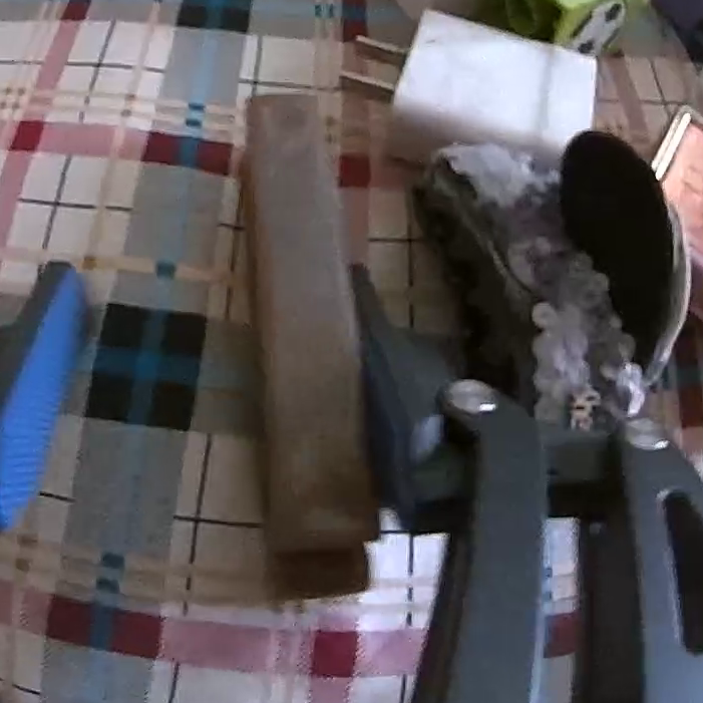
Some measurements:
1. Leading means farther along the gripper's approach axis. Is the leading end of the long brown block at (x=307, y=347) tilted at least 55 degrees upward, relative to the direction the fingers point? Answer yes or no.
no
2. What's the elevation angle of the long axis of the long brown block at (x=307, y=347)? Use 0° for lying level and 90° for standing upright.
3 degrees
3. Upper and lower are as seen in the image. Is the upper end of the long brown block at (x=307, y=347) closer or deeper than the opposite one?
deeper
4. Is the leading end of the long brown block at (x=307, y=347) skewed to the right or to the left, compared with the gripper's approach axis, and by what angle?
0 degrees
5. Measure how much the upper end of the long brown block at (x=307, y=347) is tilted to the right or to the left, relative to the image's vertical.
left by 5 degrees
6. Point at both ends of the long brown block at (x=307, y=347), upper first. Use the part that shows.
(x=279, y=93) and (x=324, y=598)
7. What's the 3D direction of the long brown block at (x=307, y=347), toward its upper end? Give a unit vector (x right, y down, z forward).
x=-0.13, y=-0.94, z=0.32
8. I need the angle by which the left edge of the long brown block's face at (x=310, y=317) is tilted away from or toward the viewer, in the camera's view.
toward by 3 degrees
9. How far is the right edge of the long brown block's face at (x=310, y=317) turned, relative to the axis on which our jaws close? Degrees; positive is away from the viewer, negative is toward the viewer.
-6
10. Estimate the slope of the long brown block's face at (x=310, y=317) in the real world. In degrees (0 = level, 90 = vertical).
3 degrees
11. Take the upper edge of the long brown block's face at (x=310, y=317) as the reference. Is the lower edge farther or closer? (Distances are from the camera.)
closer
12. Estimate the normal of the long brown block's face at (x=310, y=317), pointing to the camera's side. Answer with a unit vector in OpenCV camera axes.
x=0.11, y=-0.33, z=-0.94
